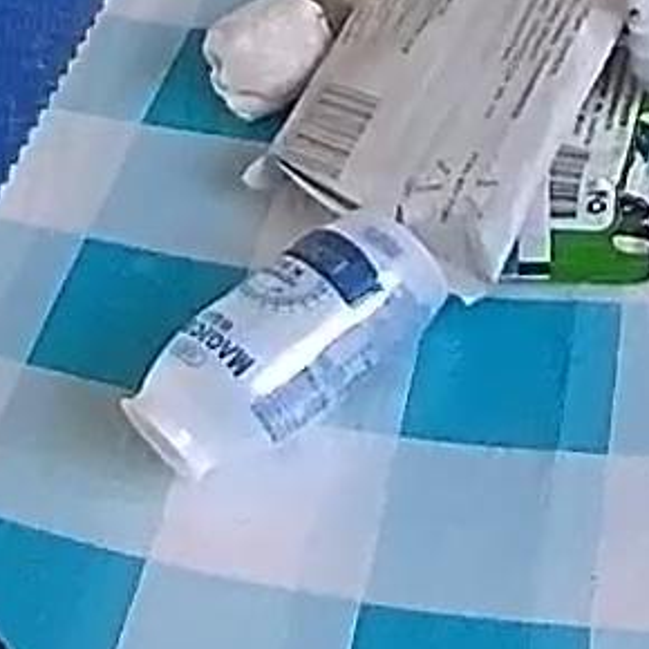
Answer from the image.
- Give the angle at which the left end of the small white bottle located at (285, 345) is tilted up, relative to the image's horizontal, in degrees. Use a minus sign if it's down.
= -37
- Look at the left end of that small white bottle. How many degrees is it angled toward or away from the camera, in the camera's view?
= 8 degrees toward the camera
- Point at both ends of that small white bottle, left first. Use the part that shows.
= (149, 445) and (419, 239)
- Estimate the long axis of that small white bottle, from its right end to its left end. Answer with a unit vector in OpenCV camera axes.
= (-0.75, 0.64, -0.17)
